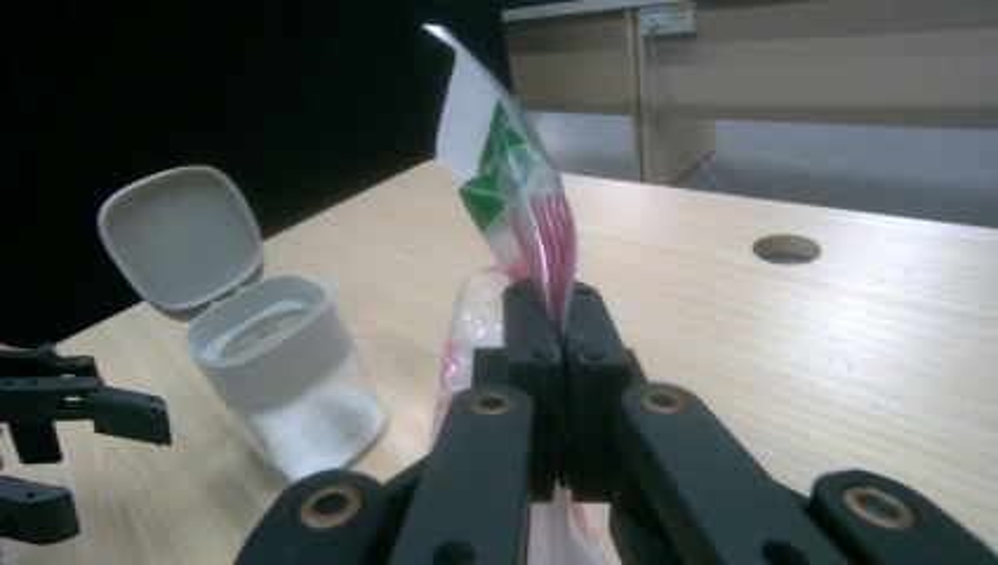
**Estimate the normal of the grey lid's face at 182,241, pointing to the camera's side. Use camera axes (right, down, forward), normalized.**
[0.75, 0.21, -0.63]

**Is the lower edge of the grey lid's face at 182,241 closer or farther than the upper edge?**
farther

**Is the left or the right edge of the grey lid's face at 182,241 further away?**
the right edge

